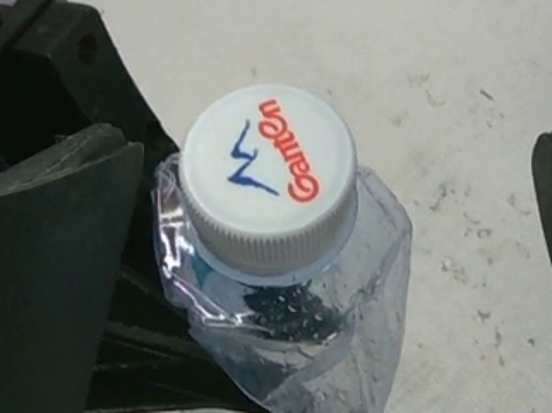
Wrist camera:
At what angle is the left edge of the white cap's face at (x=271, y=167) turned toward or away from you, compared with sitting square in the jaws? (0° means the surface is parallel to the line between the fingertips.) away by 1°
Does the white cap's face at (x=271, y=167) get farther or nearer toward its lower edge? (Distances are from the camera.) nearer
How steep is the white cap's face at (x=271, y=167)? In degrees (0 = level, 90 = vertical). 11°
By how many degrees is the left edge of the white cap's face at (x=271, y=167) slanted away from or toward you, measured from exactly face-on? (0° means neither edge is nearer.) away by 6°
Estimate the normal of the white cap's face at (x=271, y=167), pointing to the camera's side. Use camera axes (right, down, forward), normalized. [-0.09, -0.37, -0.93]
